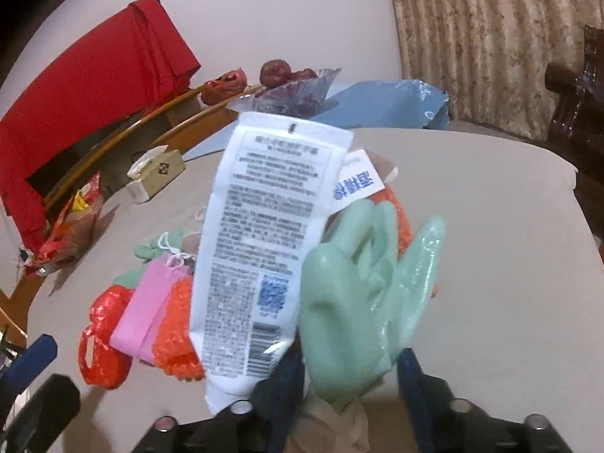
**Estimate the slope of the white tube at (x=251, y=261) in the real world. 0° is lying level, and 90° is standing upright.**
46 degrees

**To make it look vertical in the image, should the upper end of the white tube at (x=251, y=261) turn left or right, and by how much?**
turn it 12 degrees left

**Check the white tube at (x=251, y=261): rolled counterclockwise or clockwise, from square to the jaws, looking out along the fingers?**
clockwise

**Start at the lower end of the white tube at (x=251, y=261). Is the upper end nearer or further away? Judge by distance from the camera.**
nearer

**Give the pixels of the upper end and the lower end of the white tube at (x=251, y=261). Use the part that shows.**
(x=295, y=112) and (x=230, y=416)

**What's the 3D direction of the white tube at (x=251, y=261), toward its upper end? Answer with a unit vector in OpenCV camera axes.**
x=0.27, y=-0.96, z=-0.11

